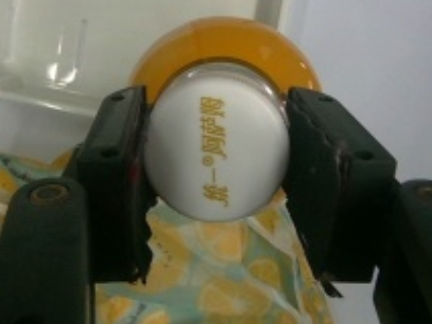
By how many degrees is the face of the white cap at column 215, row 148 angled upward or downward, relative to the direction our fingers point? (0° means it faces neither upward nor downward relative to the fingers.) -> 6 deg upward.
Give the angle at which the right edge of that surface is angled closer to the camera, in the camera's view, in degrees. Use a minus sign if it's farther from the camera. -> 0
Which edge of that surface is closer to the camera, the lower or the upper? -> The upper edge.
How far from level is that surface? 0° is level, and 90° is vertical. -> 4 deg.
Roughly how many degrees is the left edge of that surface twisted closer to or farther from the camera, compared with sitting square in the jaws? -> 5 deg farther from the camera.
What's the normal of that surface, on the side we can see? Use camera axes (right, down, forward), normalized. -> x=0.00, y=0.32, z=-0.95
